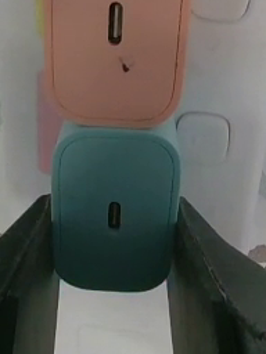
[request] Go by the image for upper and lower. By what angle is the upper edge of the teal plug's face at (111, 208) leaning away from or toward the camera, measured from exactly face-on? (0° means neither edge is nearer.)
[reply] toward by 32°
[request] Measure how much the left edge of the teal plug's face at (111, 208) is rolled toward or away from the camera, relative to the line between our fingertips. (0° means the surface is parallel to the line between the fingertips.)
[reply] away by 3°
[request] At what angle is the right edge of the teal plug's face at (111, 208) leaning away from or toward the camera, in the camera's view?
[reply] toward by 5°
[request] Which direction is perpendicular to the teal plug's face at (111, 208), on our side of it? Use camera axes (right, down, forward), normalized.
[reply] (-0.04, 0.48, -0.88)
